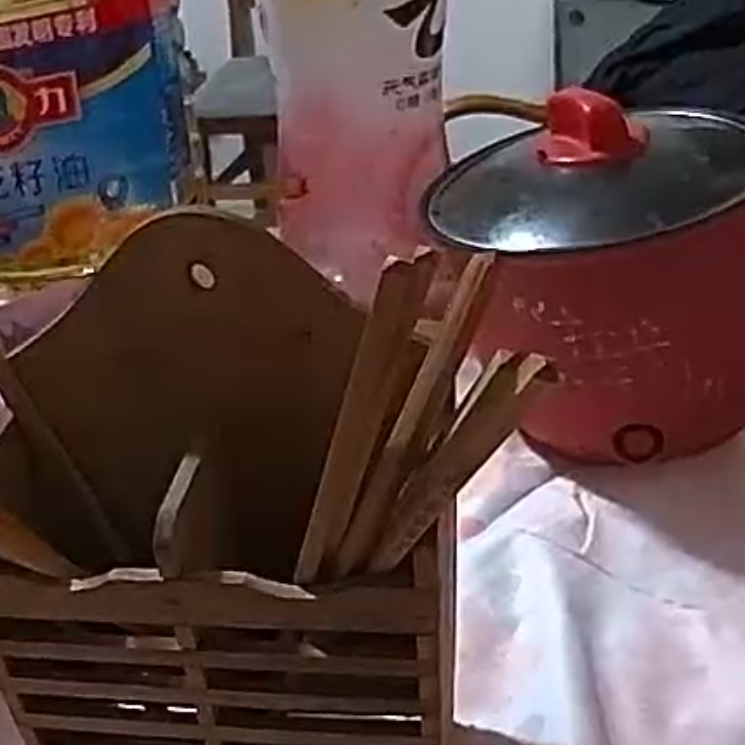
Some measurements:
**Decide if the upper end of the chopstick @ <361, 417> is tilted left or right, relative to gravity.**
right

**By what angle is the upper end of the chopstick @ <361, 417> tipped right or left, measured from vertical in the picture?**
right by 18 degrees

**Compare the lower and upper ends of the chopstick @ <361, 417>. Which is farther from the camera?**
the lower end

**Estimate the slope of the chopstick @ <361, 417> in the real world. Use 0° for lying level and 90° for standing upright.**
69 degrees

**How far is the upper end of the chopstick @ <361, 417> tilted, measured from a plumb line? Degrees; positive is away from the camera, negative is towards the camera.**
-13

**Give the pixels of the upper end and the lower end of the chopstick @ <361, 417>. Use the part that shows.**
<416, 246> and <308, 588>

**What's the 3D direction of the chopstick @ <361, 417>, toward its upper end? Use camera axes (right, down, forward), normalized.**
[0.22, -0.71, -0.67]

